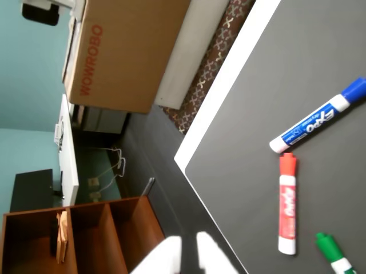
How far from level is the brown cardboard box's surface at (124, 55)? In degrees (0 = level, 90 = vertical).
89°.
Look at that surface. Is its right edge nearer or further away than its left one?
Further away.
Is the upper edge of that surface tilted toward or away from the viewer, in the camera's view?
Toward the viewer.
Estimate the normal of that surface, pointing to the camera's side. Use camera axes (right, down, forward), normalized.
[0.44, 0.61, -0.66]
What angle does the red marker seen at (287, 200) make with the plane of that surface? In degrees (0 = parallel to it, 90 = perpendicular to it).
41°.
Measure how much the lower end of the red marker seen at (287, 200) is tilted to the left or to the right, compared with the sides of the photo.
0°.
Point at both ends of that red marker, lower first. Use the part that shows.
(287, 254) and (287, 152)
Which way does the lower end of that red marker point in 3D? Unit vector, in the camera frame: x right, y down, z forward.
[-0.05, 0.99, -0.12]
